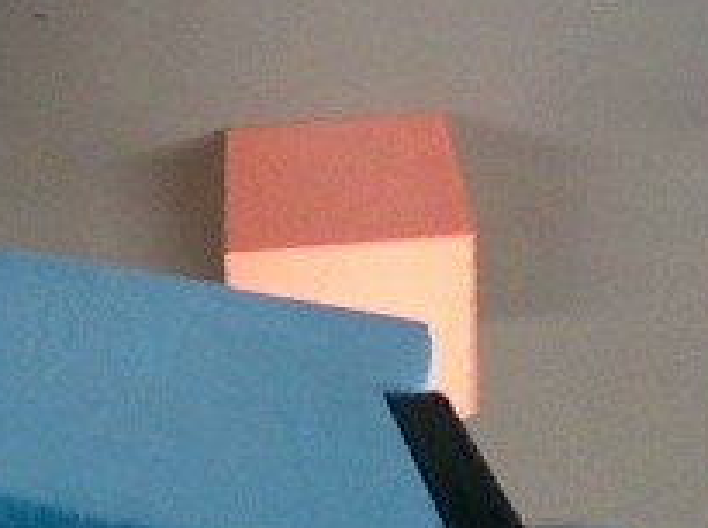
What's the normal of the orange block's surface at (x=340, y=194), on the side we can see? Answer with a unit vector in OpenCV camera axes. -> (-0.02, -0.78, -0.62)
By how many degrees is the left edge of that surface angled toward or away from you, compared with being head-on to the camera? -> 3° away.
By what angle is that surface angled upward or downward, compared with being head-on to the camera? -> 54° up.
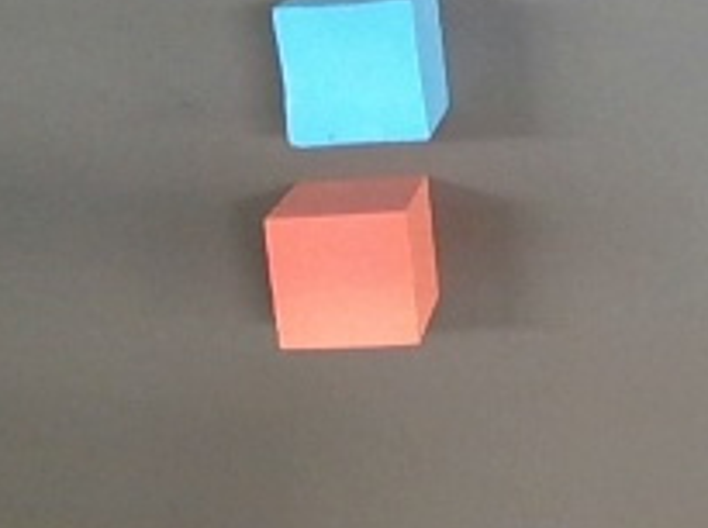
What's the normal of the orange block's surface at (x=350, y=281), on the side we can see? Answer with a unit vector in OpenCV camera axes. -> (-0.19, 0.30, -0.93)
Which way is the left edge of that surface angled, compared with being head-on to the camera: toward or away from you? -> Away.
